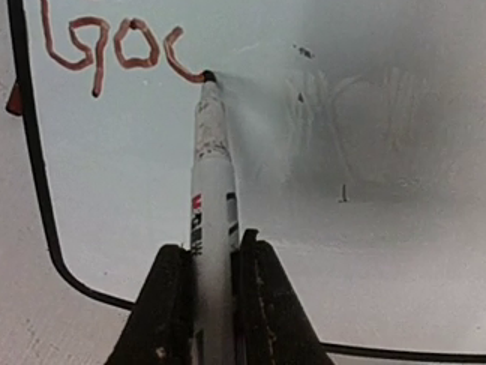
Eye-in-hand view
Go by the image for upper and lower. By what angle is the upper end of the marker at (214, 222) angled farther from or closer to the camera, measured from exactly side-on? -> 46° farther from the camera.
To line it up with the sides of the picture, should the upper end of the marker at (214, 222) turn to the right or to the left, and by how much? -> 0°.
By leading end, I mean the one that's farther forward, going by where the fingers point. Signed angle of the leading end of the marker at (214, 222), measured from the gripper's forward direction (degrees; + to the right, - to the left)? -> 0
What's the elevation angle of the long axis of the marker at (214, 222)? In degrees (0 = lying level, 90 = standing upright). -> 26°.
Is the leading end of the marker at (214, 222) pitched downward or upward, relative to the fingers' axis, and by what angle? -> 2° downward.
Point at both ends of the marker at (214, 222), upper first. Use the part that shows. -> (212, 80) and (215, 364)
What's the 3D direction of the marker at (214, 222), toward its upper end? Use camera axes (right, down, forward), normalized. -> (-0.05, -0.69, 0.72)
